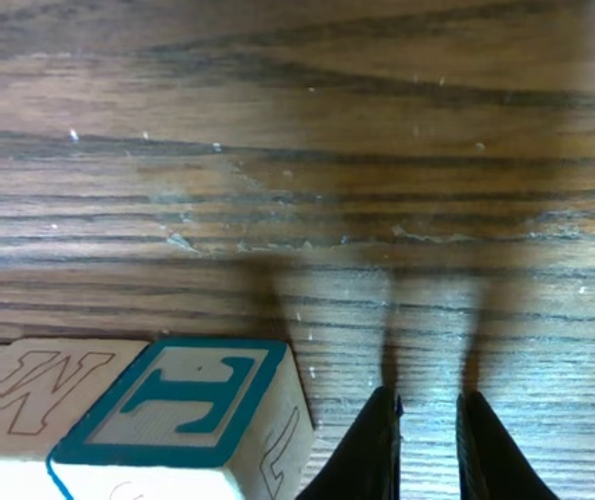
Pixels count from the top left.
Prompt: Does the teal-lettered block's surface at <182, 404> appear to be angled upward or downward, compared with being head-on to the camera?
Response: up

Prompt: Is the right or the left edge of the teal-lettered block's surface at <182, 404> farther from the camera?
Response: left

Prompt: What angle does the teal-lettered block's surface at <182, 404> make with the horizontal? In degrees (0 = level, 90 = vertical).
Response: 87°

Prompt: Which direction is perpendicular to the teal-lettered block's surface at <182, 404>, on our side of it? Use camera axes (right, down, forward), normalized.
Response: (-0.17, -0.84, -0.52)

